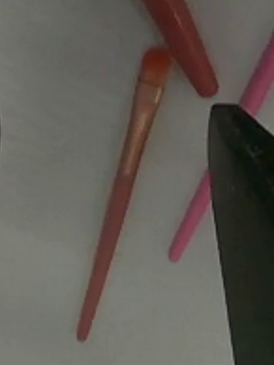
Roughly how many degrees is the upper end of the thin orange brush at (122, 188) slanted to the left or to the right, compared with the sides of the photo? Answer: Right by 15 deg.
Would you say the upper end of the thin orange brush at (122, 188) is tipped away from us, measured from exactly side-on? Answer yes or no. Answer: No.
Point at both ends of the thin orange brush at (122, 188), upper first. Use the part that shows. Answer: (161, 48) and (81, 340)
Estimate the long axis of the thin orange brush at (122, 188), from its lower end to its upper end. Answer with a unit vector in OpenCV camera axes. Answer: x=0.23, y=-0.80, z=-0.55
